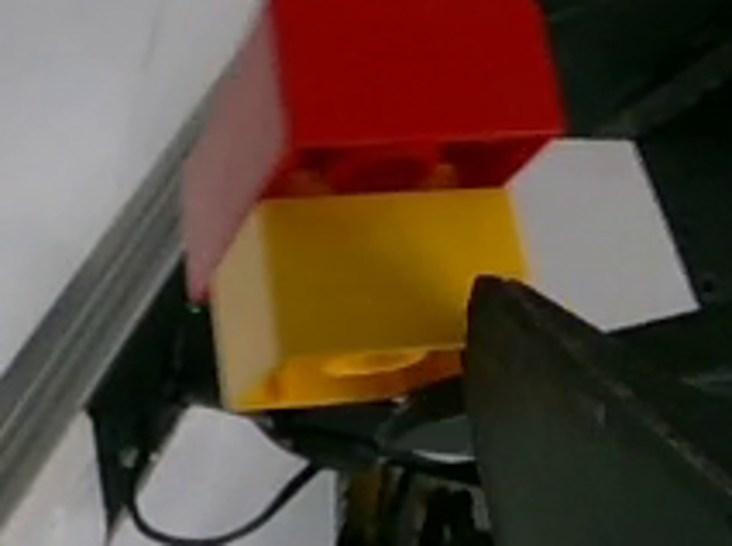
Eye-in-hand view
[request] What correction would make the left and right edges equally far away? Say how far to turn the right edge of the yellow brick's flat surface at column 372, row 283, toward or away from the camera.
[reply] turn it 17 degrees toward the camera
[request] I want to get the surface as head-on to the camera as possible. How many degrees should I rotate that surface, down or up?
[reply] turn it 11 degrees down
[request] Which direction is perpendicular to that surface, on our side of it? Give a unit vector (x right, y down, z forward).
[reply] x=0.29, y=-0.19, z=-0.94
